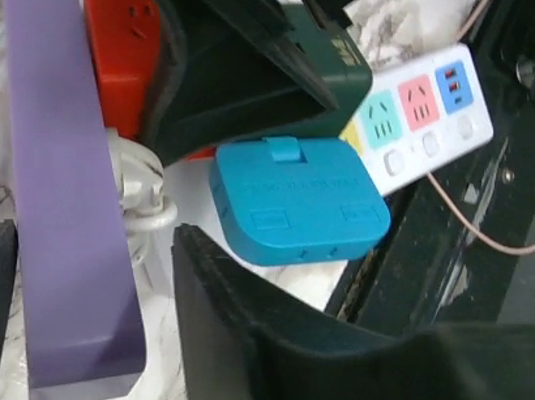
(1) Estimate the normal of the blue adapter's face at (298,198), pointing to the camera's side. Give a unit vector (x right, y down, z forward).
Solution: [0.29, -0.48, -0.83]
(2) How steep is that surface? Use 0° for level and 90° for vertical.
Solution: 31 deg
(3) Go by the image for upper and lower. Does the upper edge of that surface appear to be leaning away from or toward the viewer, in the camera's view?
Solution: away from the viewer
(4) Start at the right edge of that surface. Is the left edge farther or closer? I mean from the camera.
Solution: closer
